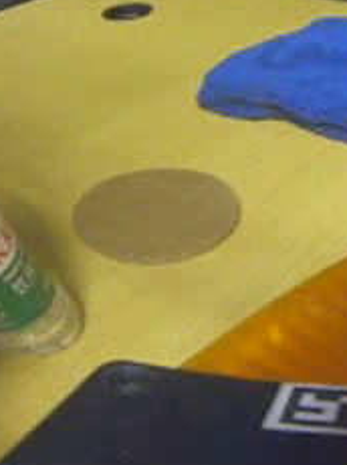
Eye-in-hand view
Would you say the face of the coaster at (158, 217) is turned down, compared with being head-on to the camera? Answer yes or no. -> no
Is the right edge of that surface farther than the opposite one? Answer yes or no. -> no
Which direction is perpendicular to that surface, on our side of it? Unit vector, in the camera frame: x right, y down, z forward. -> (-0.22, -0.71, -0.67)
